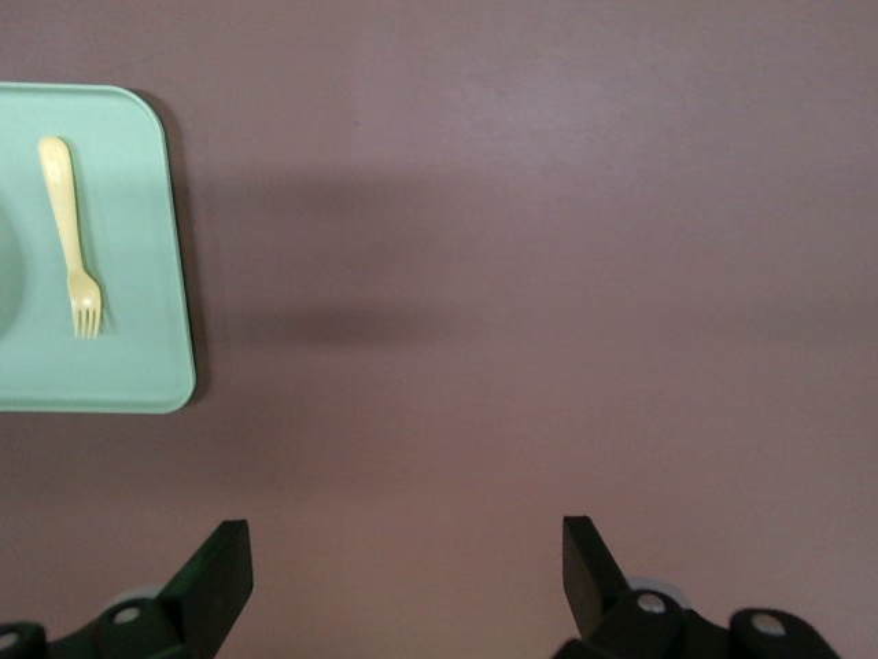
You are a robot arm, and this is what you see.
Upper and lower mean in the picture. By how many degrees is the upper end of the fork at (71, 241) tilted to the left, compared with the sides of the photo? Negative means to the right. 12
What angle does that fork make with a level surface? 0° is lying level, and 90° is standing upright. 0 degrees.
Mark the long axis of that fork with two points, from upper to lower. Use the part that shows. (49, 136) and (91, 337)
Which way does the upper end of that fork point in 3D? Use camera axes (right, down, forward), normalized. x=0.01, y=-0.95, z=-0.31
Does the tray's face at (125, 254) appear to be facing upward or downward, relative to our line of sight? Downward.
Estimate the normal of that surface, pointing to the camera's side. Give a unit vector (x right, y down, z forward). x=0.00, y=0.32, z=-0.95
